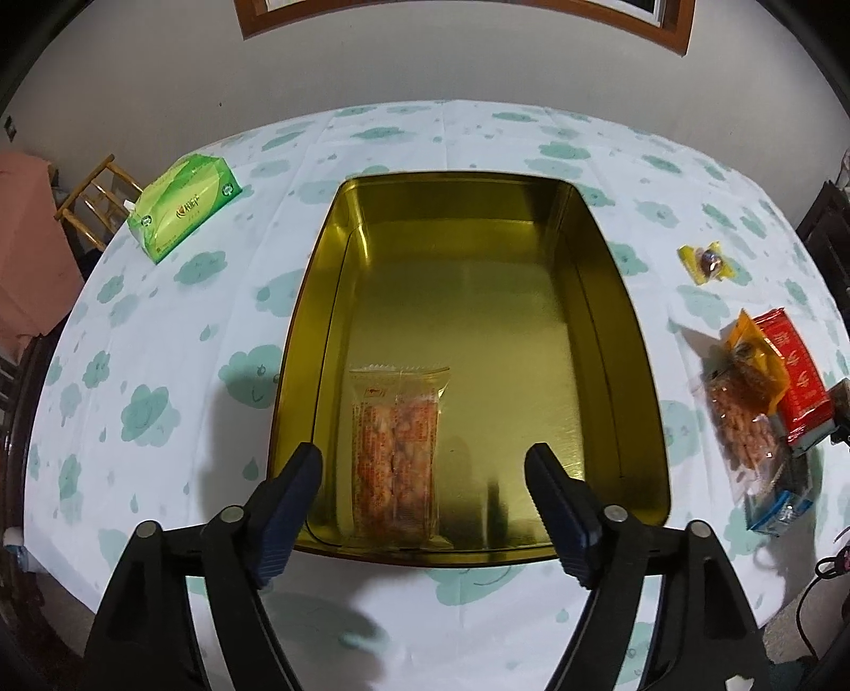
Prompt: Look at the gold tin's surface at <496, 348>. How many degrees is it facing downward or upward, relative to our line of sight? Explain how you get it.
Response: Normal (right, down, forward): x=-0.04, y=-0.48, z=-0.88
Result: Up by 28 deg.

